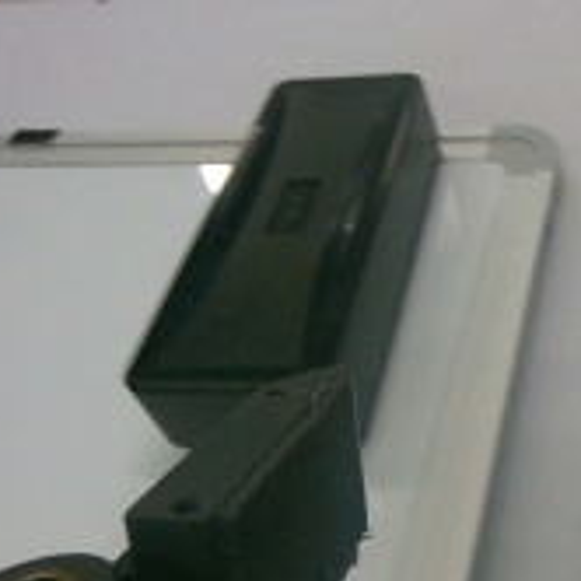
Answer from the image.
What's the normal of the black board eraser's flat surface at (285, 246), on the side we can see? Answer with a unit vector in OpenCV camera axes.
(-0.35, -0.69, -0.64)
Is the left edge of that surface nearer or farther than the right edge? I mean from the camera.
Farther.
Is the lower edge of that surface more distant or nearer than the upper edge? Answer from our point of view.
Nearer.
